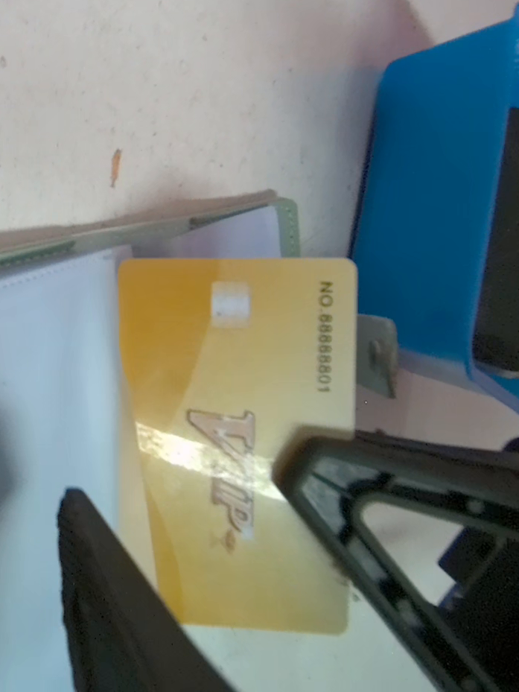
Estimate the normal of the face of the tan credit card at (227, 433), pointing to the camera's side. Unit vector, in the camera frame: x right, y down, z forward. [0.34, 0.23, -0.91]
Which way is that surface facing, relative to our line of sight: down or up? Down
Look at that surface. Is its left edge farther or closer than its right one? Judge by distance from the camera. Closer
